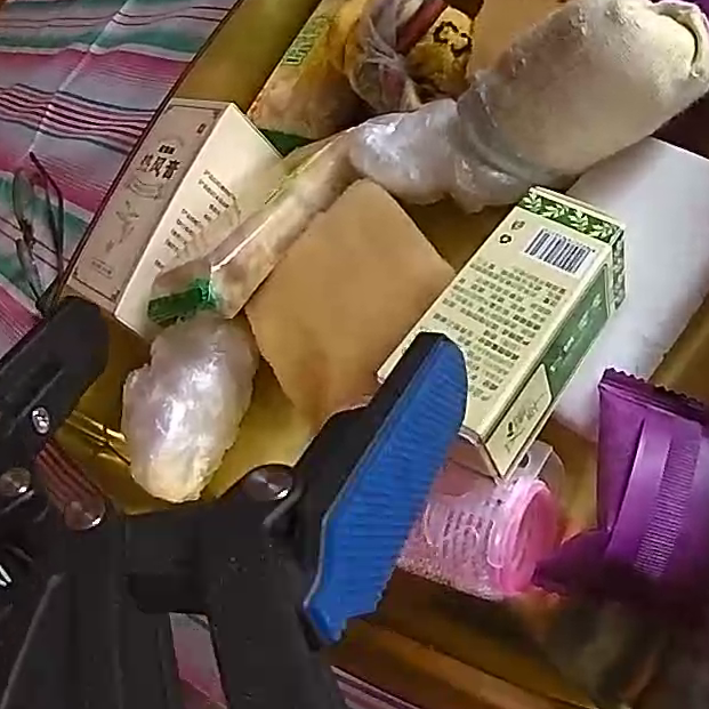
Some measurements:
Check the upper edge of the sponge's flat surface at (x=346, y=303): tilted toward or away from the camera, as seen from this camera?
Away

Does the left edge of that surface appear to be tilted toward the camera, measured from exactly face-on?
No

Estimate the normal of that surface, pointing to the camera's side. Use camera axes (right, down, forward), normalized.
x=-0.46, y=-0.33, z=-0.83

